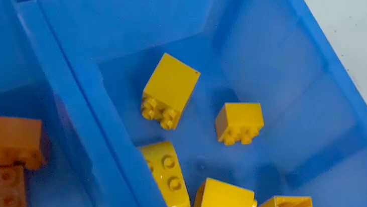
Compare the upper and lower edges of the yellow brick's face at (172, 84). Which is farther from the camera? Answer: upper
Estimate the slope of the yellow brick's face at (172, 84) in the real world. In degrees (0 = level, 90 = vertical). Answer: 3 degrees
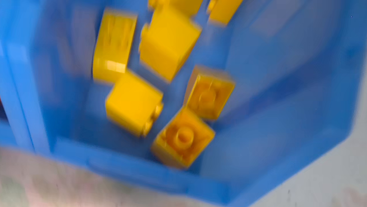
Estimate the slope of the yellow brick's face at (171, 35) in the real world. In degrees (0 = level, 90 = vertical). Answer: 1 degree
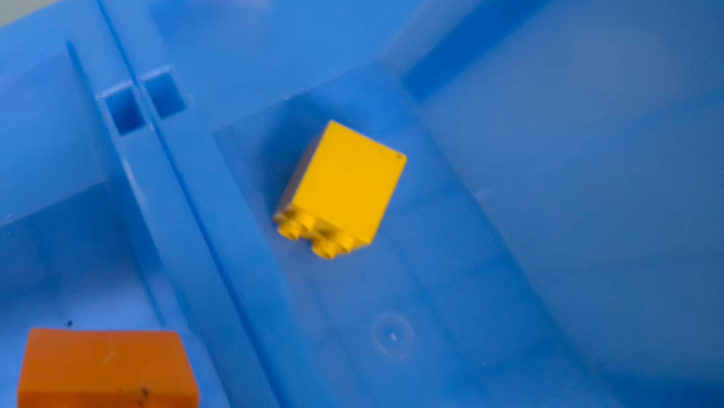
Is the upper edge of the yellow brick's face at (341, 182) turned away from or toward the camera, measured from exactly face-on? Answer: away
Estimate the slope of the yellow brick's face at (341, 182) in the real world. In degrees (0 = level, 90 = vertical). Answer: 5 degrees
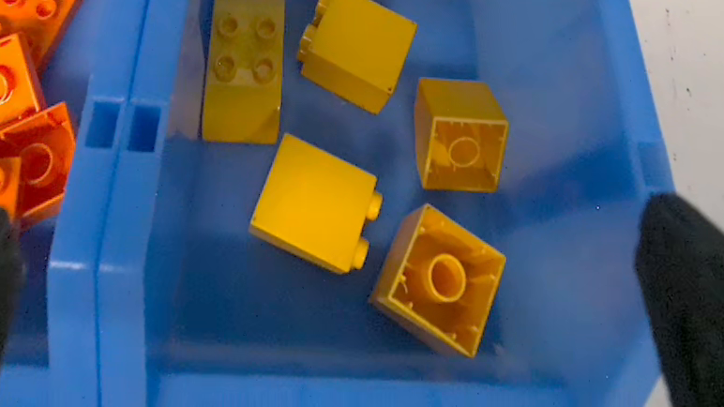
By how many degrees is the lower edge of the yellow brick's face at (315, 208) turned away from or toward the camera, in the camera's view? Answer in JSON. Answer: {"direction": "toward", "degrees": 6}
